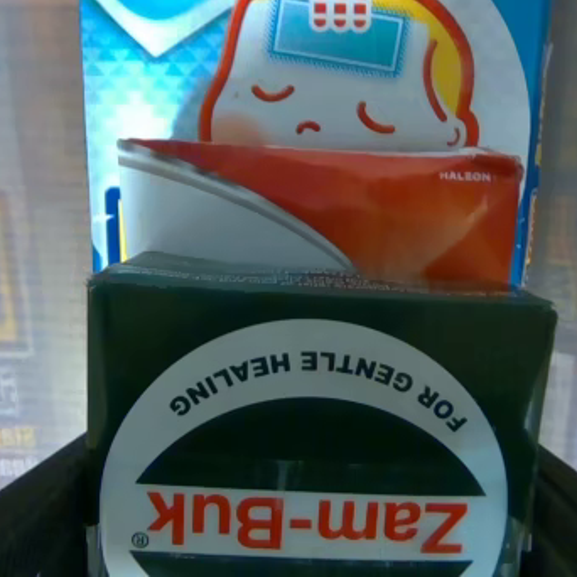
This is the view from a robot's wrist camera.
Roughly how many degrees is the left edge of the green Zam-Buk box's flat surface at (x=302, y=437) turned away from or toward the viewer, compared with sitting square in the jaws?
Toward by 1 degree
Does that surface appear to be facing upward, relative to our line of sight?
No
